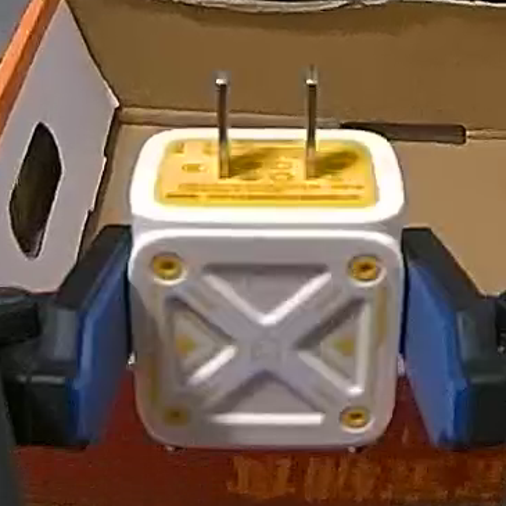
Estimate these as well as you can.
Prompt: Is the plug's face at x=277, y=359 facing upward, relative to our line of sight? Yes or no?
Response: No.

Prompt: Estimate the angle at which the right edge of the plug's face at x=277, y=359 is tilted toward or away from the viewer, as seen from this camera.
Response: 0°.

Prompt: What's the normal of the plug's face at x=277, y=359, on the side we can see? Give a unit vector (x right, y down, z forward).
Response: x=-0.03, y=0.45, z=-0.89

